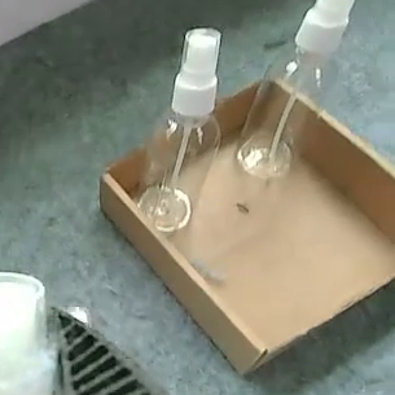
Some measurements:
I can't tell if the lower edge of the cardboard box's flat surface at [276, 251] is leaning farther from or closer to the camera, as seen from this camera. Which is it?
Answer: closer to the camera
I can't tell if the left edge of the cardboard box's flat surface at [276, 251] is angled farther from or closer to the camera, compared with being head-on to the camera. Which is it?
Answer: closer to the camera
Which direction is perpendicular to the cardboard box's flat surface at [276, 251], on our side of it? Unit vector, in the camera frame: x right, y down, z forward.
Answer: x=0.21, y=-0.55, z=-0.81
